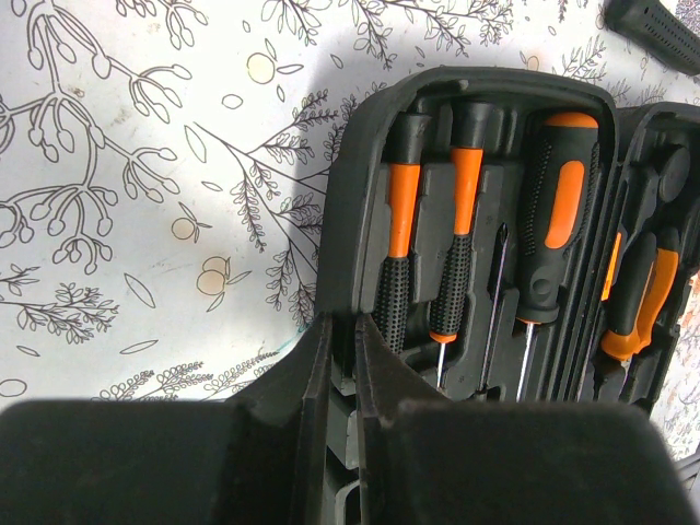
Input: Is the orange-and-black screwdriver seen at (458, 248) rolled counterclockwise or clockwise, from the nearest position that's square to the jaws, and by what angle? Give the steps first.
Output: Ends: upper (478, 102); lower (437, 388)
Axis, lower to upper (right, down, forward): x=0.07, y=-0.96, z=-0.28
Fingers: x=0.00, y=-0.76, z=0.65
Result: CW by 4°
